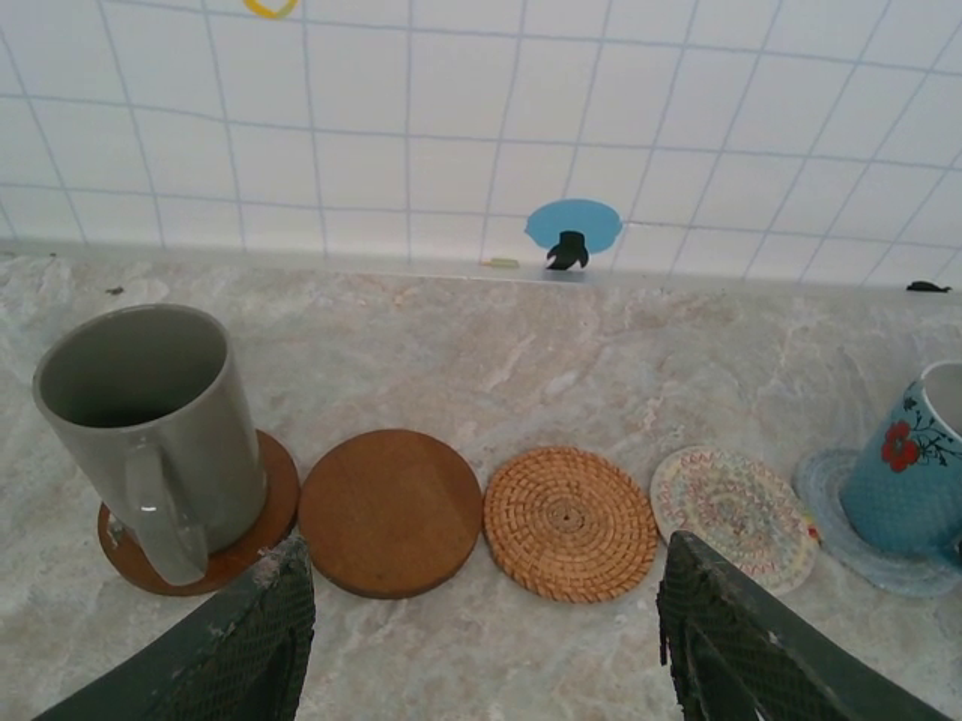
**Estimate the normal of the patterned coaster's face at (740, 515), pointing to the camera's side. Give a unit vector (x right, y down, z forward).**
[0.10, -0.71, -0.70]

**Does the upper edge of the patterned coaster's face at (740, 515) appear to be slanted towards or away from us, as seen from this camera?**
away

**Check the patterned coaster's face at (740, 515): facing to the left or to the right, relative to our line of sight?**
right

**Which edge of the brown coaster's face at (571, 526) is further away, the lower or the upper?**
upper

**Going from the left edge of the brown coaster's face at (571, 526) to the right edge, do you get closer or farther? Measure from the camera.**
farther

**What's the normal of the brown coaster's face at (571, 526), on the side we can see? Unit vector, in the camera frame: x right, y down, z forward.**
[0.10, -0.71, -0.70]

